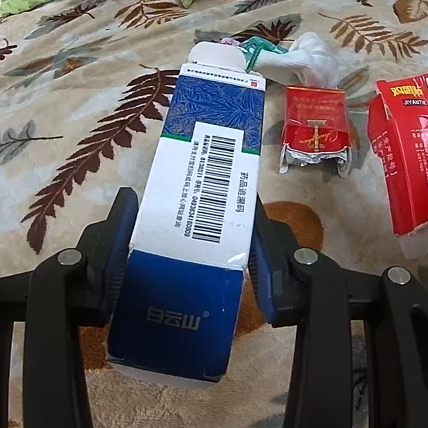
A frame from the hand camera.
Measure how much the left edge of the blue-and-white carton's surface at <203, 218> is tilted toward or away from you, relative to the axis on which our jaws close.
toward me by 1°
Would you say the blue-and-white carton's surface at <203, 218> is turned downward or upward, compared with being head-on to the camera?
upward
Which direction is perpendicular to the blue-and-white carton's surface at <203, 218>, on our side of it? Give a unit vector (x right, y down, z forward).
x=0.11, y=-0.29, z=-0.95
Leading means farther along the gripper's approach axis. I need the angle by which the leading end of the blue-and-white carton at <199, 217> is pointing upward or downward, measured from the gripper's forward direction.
upward by 39°
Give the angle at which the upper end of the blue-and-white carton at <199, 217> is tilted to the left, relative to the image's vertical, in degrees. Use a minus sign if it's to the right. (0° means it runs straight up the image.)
-10
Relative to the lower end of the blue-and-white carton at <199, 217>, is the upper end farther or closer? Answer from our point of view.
farther
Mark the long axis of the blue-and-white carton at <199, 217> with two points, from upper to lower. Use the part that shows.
<227, 45> and <165, 384>
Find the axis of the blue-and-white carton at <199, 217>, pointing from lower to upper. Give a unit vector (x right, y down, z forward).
x=0.15, y=-0.94, z=0.31
